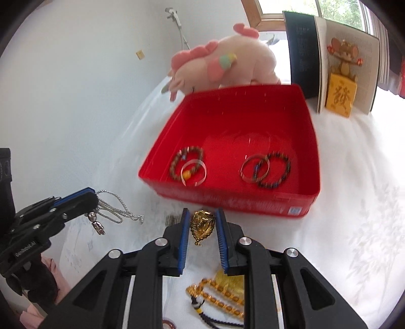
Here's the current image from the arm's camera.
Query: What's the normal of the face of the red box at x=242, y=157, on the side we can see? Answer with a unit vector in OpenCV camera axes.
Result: (-0.35, -0.58, -0.74)
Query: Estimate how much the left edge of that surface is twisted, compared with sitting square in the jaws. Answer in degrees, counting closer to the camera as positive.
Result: -21
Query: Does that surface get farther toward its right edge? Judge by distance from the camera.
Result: no
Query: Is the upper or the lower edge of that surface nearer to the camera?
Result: the lower edge
